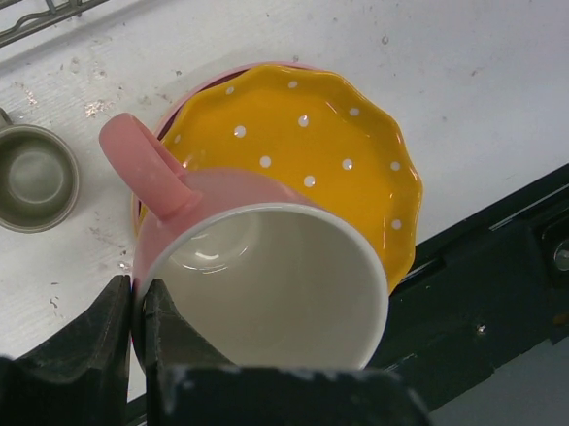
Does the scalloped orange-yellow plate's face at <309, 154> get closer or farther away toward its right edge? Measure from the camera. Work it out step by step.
Normal (right, down, forward): (0.37, 0.06, -0.92)
Result: Farther away
